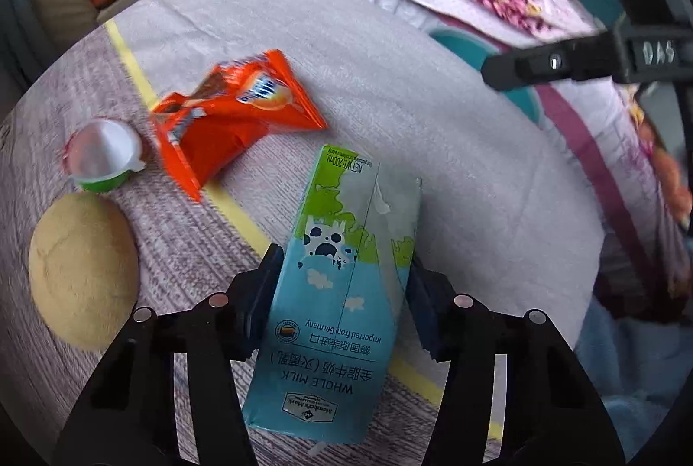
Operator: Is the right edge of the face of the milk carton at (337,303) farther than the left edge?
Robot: yes
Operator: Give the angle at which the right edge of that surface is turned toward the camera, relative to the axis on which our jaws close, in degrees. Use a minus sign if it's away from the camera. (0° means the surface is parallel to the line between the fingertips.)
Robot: -8
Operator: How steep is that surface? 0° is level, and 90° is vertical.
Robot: 4°
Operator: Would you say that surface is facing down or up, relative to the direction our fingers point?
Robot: up
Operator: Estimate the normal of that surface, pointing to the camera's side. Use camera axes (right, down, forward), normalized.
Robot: x=0.18, y=-0.30, z=-0.94
